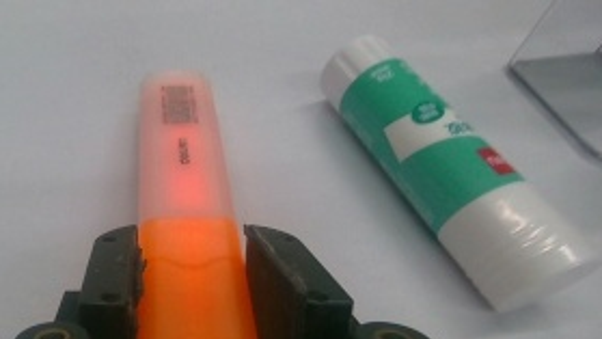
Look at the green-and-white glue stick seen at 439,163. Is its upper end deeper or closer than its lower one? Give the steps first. Ends: upper 340,49; lower 550,292
Axis, lower to upper (right, down, forward): (-0.47, -0.72, 0.51)
Result: Deeper.
